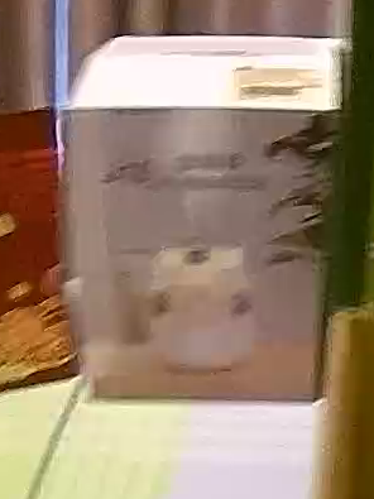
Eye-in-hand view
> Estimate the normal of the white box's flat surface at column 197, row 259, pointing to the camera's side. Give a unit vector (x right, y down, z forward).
x=-0.09, y=0.47, z=-0.88
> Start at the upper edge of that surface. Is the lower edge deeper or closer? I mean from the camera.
Deeper
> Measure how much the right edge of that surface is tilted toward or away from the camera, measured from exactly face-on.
5° toward
